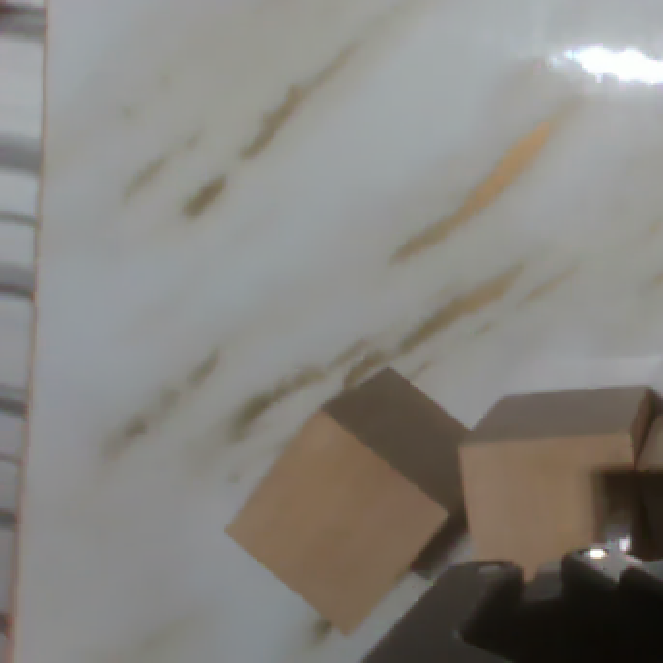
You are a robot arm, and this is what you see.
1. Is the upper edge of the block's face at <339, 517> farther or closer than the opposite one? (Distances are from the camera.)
Closer
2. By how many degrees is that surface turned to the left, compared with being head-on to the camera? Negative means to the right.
27
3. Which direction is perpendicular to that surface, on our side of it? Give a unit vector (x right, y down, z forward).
x=-0.44, y=0.20, z=-0.87
